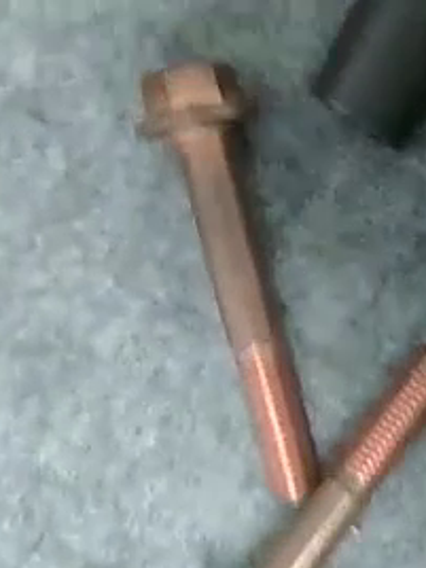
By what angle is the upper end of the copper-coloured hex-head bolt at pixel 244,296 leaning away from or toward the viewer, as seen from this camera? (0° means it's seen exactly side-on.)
6 degrees toward.
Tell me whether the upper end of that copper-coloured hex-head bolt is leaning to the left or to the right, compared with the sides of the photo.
Left.
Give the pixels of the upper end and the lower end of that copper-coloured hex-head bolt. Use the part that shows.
175,65 and 305,499
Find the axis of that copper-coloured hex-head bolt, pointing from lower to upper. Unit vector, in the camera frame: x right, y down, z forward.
x=-0.26, y=-0.96, z=-0.07
